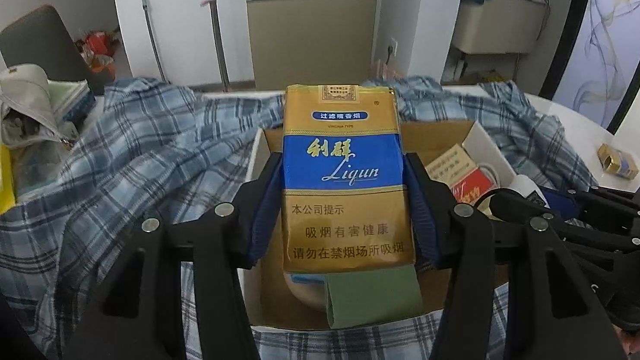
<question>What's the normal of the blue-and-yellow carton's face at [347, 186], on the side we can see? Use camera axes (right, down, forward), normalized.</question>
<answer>[-0.02, -0.22, -0.98]</answer>
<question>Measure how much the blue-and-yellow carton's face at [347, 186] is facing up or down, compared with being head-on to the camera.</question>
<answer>up by 11°</answer>
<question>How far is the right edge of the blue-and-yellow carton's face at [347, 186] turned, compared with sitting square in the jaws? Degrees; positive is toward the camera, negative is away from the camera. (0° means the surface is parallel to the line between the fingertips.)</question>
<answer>-3</answer>
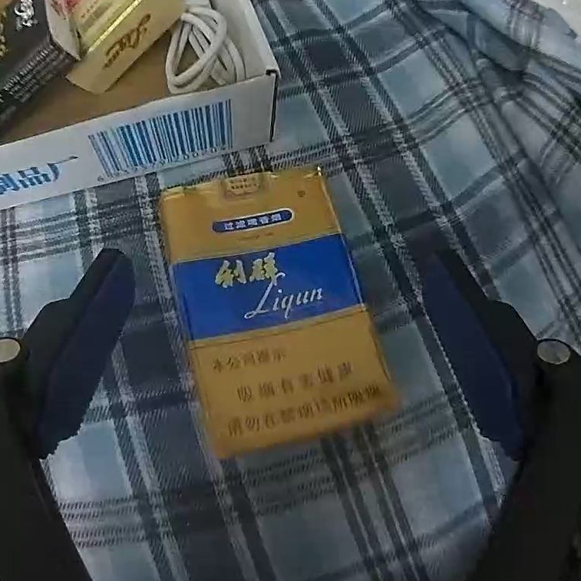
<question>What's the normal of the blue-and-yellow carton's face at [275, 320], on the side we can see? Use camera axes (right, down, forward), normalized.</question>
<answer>[0.10, -0.34, -0.94]</answer>
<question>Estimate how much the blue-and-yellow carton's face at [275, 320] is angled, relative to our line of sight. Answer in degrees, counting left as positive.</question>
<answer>-4</answer>
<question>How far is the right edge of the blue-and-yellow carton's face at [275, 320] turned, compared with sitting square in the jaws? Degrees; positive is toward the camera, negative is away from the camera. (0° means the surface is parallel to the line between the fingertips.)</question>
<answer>-4</answer>
